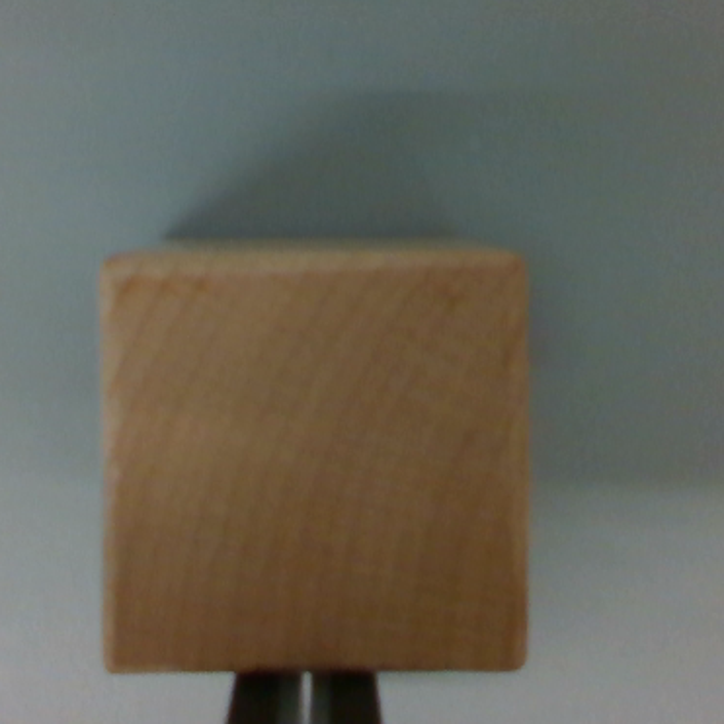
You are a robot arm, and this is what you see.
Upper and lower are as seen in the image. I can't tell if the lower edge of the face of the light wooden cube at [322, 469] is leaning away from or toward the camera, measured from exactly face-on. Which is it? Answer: Away.
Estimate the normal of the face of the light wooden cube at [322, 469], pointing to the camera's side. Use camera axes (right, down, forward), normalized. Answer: (0.02, 0.15, -0.99)
